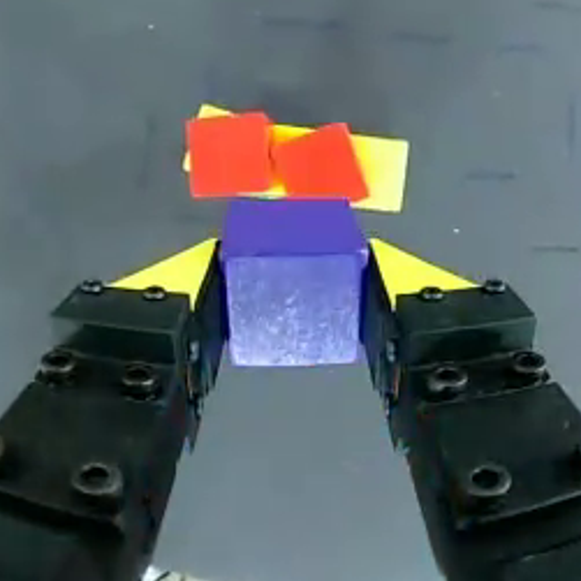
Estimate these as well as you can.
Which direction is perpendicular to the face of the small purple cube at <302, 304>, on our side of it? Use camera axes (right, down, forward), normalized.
(0.02, 0.57, -0.82)
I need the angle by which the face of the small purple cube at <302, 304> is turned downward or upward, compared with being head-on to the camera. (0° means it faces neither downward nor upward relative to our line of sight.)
36° downward.
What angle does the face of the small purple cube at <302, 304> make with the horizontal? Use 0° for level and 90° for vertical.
21°.
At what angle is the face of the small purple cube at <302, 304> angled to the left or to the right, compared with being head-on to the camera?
3° to the right.
